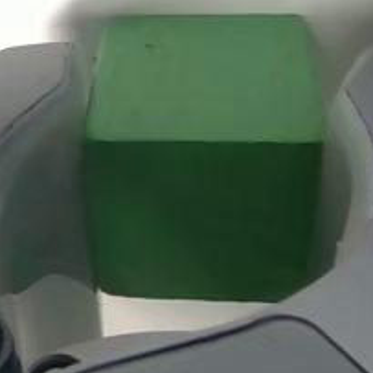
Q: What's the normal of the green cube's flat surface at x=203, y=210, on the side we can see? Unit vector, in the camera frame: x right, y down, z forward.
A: x=-0.03, y=0.55, z=-0.84
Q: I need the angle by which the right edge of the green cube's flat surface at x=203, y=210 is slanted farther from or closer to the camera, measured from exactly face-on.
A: 1° closer to the camera
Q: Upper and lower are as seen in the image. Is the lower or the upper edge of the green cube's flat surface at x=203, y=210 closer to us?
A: the upper edge
